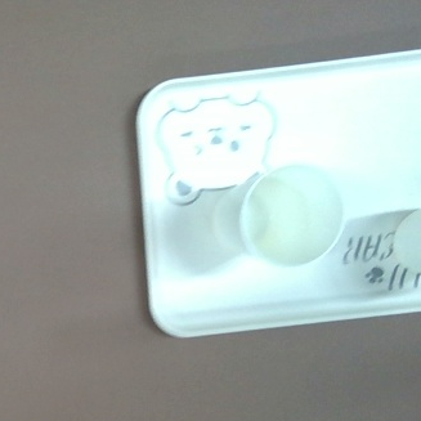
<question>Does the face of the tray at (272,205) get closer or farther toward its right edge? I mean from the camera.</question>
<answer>Farther.</answer>
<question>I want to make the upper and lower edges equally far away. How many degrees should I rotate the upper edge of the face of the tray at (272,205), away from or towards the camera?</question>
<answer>Turn it 2° towards the camera.</answer>
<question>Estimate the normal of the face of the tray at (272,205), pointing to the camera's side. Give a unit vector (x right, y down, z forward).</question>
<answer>x=0.36, y=-0.03, z=-0.93</answer>
